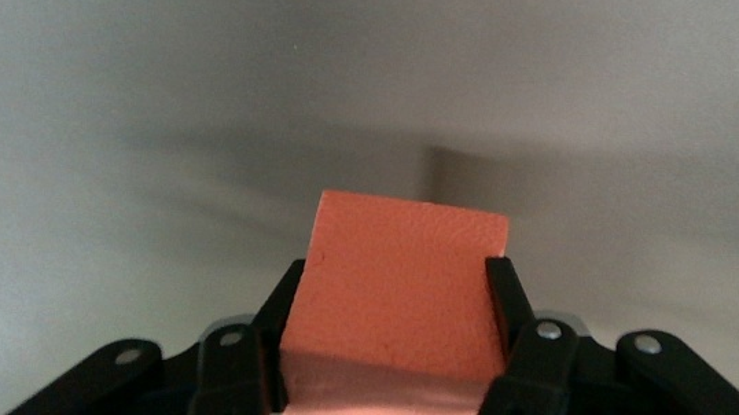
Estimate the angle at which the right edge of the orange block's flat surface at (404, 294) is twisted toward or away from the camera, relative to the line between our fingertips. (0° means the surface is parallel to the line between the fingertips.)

Away by 6°.

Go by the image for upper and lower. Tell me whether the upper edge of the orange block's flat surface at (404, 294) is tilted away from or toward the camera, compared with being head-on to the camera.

Away.

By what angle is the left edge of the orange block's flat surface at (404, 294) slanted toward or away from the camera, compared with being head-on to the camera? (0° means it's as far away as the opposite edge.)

Toward by 4°.

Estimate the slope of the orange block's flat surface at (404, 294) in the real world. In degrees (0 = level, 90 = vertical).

78°.

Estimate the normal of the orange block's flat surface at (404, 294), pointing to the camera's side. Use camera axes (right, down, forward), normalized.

x=0.02, y=-0.68, z=-0.73

